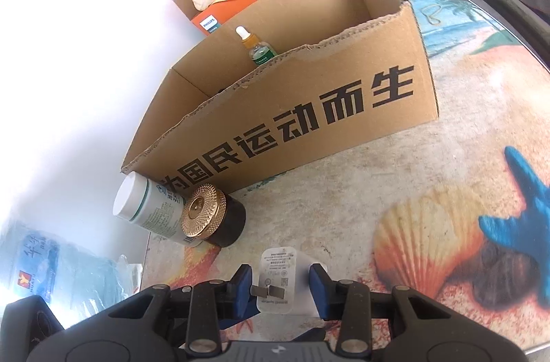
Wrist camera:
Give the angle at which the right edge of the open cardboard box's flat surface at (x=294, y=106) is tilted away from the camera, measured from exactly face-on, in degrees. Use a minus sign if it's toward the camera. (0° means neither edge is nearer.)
4

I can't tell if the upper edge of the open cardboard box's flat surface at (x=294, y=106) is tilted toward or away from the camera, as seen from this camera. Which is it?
Toward

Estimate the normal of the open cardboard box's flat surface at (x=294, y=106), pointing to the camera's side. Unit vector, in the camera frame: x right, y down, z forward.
x=0.00, y=0.85, z=-0.52

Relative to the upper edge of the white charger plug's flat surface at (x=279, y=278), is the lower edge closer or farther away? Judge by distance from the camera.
Closer

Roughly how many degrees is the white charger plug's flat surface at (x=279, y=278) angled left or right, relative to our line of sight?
29° left

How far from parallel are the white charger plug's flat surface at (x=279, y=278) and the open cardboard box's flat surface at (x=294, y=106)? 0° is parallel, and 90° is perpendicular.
89°

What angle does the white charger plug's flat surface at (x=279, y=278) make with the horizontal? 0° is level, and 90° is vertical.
5°

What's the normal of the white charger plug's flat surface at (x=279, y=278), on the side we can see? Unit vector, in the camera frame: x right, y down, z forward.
x=-0.50, y=-0.47, z=-0.73

